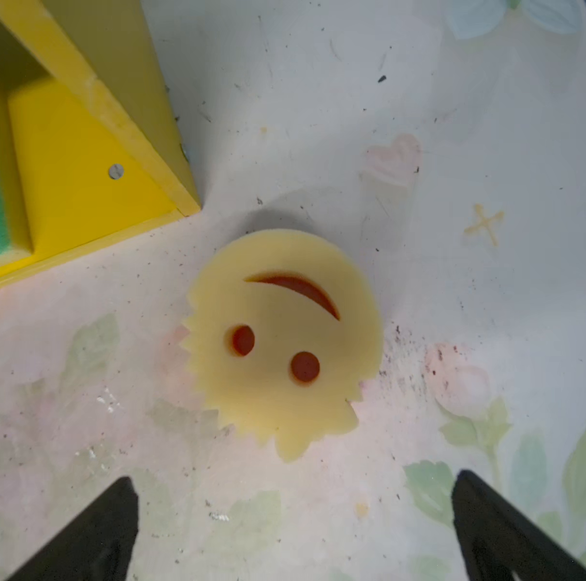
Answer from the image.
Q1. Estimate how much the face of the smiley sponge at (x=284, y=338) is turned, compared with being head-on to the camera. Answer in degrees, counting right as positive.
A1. -6

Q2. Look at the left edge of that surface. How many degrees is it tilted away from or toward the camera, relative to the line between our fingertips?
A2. 5° away from the camera

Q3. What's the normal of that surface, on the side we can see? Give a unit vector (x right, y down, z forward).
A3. [-0.08, -0.13, -0.99]

